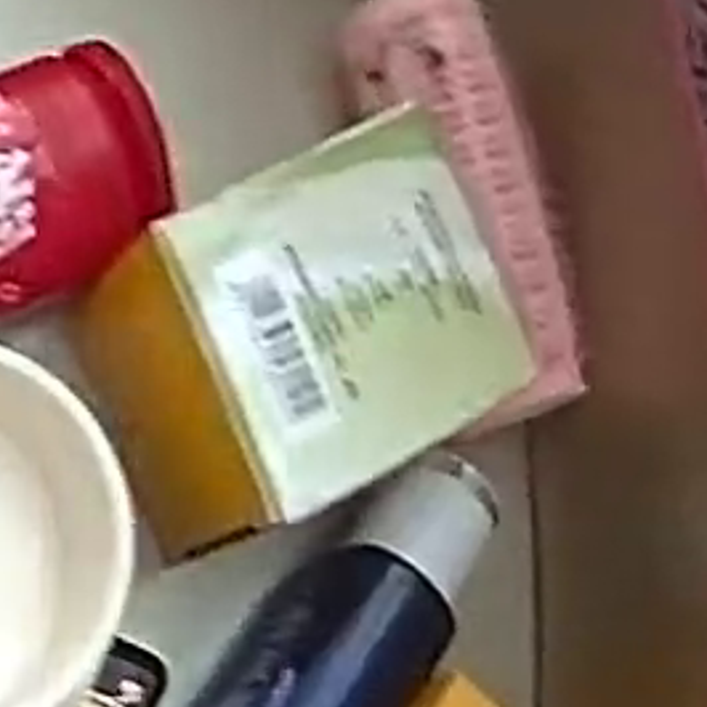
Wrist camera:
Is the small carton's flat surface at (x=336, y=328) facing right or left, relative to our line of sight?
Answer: Right.
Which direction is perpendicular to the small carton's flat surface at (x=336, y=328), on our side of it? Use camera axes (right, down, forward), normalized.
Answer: [0.45, -0.26, -0.85]
